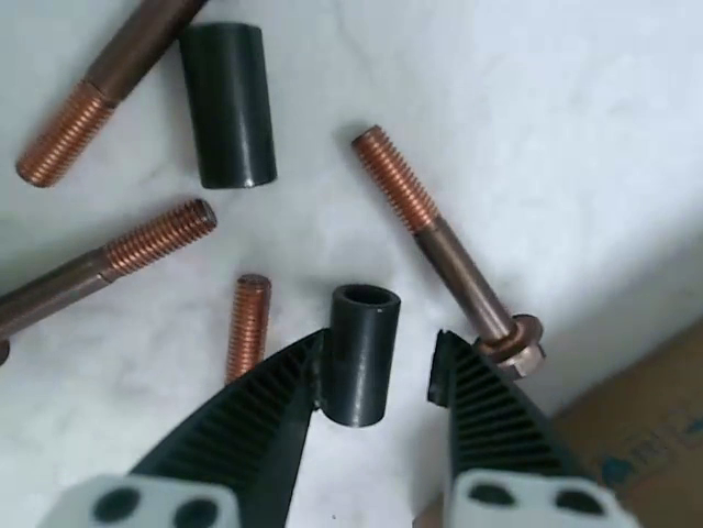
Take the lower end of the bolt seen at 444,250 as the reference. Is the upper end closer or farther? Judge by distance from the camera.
Closer.
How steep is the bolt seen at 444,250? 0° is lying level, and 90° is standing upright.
5 deg.
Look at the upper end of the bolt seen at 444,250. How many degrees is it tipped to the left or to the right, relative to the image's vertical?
To the left by 35 deg.
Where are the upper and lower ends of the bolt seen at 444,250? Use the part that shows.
362,133 and 530,371
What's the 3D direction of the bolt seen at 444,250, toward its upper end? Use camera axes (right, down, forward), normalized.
[-0.59, -0.78, -0.19]
